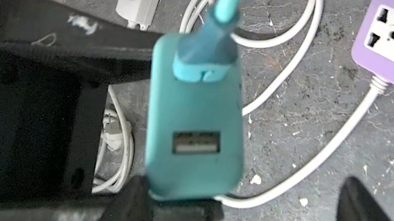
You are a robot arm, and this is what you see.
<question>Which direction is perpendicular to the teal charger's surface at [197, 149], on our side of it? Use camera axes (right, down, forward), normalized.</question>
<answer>(0.14, 0.13, -0.98)</answer>
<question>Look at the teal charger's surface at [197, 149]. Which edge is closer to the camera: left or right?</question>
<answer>Left</answer>
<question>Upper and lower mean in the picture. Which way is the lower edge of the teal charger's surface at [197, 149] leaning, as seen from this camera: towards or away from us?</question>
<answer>Away</answer>
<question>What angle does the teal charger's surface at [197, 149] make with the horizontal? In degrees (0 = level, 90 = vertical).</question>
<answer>53 degrees</answer>
